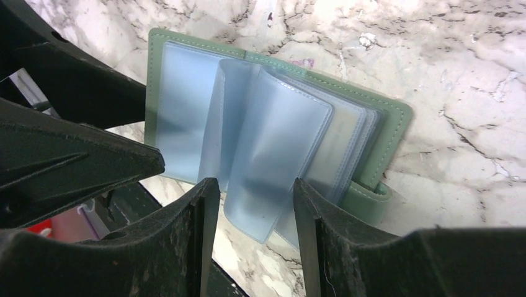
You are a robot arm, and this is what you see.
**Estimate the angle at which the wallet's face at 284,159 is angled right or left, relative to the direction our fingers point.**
28° left

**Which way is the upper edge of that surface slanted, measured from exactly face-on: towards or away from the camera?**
towards the camera

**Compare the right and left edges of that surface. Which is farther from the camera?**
the left edge

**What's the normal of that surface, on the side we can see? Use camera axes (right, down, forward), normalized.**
x=-0.42, y=0.27, z=-0.87

